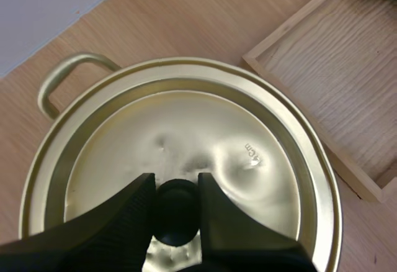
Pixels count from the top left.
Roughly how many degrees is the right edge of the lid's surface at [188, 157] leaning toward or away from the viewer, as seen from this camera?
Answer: toward by 5°
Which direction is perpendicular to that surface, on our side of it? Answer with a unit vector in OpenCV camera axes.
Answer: (-0.04, -0.05, -1.00)
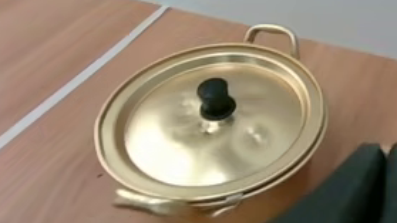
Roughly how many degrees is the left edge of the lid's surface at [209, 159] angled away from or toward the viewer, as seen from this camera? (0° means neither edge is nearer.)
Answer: away by 11°
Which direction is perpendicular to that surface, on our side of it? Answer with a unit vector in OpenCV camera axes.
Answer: (-0.15, -0.71, -0.69)
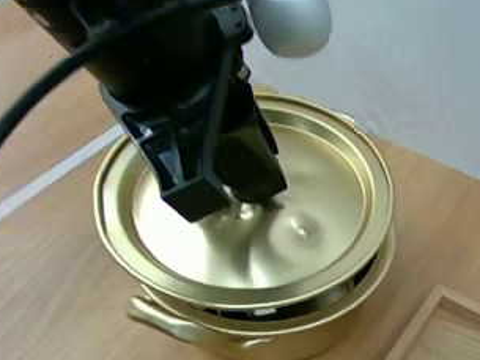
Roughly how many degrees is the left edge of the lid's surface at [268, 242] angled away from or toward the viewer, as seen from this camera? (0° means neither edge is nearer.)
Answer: away by 3°
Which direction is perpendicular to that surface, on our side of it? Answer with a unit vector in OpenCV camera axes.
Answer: (-0.06, -0.70, -0.71)
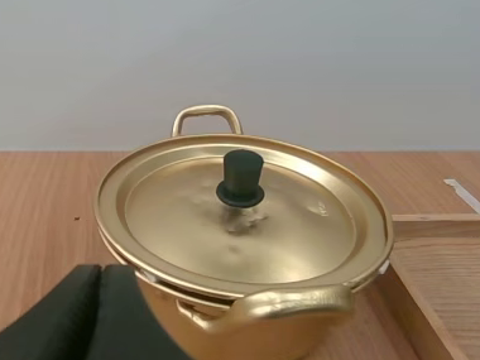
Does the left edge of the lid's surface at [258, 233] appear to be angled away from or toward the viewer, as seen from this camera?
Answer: toward
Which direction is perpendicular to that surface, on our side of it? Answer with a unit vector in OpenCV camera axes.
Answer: (0.13, -0.85, -0.50)
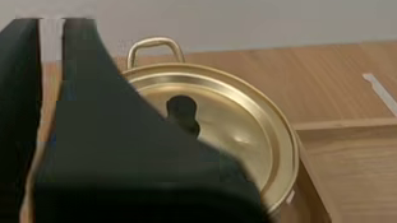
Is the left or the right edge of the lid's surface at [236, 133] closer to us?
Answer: left
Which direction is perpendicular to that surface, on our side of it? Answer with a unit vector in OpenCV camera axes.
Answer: (0.11, -0.78, -0.62)
